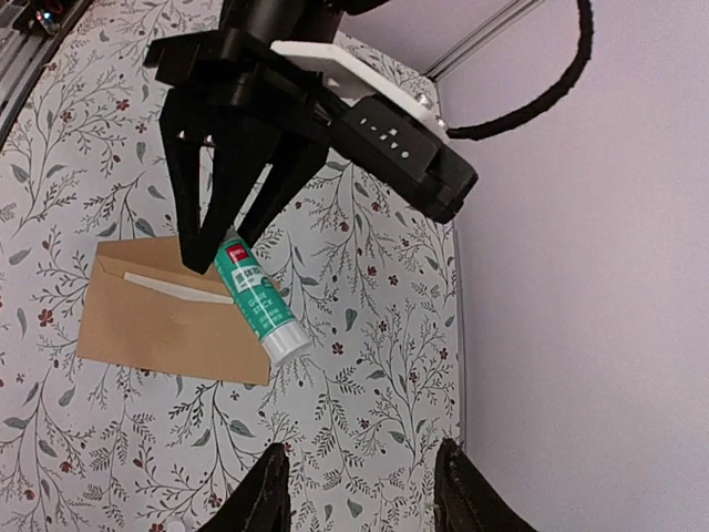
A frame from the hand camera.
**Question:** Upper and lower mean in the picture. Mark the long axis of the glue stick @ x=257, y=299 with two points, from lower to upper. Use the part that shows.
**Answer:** x=295, y=358 and x=221, y=238

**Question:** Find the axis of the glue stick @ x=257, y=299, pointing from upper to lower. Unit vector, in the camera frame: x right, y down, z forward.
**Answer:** [0.58, 0.76, -0.30]

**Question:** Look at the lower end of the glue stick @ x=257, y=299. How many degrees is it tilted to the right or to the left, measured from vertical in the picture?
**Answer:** Right by 32°

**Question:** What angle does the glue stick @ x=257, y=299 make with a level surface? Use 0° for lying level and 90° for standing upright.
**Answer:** 21°

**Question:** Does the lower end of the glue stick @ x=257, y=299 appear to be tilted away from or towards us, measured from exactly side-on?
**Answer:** Towards

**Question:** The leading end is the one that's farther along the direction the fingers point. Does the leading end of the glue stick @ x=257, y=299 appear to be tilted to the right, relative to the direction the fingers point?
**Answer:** Nope

